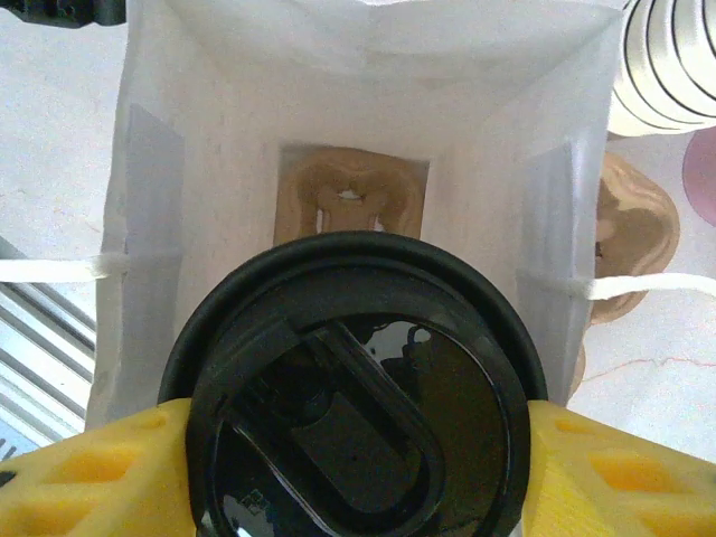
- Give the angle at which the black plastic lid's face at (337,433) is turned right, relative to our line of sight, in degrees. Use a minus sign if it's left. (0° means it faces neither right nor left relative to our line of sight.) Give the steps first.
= Normal (right, down, forward): x=0.09, y=0.01, z=-1.00
Result: 3
